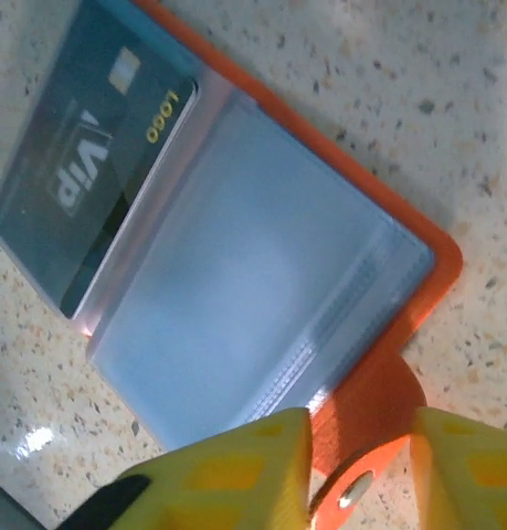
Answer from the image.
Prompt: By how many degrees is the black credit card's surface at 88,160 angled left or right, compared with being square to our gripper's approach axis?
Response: Left by 25°.

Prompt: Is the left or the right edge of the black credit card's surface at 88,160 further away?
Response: Left.

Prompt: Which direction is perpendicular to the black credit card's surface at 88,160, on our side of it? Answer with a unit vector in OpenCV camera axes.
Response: [-0.59, 0.03, -0.80]

